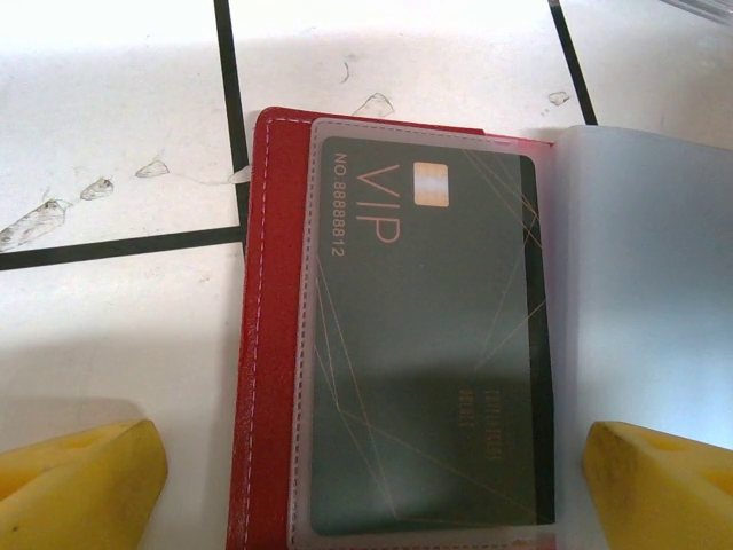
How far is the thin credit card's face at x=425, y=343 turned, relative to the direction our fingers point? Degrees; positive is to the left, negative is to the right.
-12
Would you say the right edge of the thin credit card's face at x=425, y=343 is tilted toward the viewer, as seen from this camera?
No
